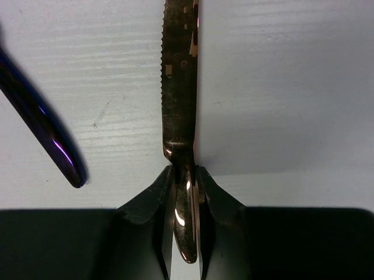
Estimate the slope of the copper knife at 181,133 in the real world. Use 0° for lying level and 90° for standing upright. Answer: 2 deg.
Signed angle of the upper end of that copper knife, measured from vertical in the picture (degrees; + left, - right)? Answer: 2
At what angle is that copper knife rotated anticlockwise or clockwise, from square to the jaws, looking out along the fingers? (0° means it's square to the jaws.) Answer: Anticlockwise by 1 deg.
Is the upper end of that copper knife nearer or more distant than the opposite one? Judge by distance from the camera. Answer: Nearer.
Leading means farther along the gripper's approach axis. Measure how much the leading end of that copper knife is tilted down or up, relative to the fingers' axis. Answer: Up by 66 deg.
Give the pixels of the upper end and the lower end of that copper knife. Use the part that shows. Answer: 176,0 and 186,263
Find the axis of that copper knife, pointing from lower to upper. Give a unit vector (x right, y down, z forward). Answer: [-0.02, -0.90, -0.43]
